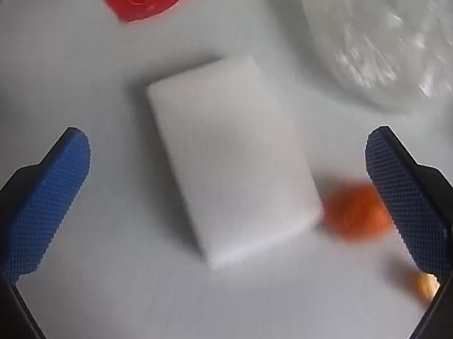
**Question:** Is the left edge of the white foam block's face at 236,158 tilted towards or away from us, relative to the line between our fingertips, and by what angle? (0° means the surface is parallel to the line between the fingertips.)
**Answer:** 3 degrees away

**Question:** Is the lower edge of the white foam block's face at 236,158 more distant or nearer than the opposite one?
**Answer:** Nearer

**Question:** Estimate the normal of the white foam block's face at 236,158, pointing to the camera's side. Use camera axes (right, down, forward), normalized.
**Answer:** (-0.04, -0.25, -0.97)

